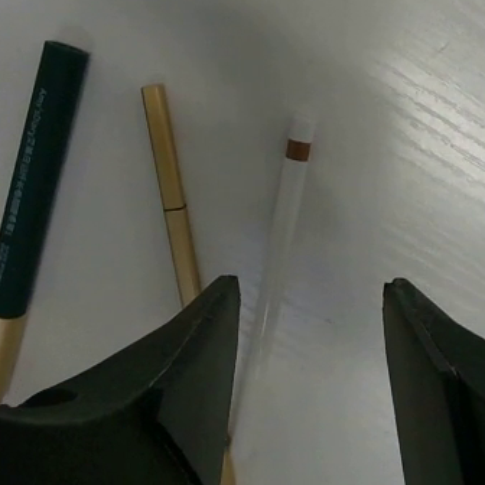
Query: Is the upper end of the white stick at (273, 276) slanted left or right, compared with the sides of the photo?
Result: right
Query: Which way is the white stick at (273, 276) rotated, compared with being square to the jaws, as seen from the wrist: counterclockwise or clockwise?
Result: clockwise
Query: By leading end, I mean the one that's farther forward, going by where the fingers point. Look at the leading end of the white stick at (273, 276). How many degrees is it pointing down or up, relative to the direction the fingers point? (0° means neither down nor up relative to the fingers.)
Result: 56 degrees up
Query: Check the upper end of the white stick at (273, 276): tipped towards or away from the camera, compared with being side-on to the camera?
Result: towards
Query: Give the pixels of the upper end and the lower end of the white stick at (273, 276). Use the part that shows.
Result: (305, 118) and (239, 446)
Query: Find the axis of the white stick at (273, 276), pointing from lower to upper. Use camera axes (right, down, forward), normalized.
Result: [0.17, -0.93, -0.33]
